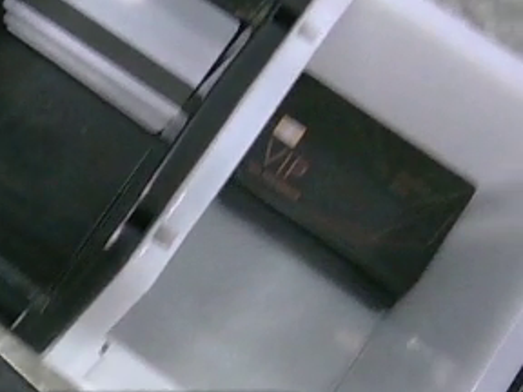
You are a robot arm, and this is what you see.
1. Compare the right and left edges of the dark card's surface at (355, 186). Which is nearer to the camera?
left
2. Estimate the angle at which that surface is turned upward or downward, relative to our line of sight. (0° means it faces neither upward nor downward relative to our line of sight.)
9 degrees up
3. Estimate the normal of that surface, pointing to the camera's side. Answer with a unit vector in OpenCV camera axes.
(0.35, -0.13, -0.93)
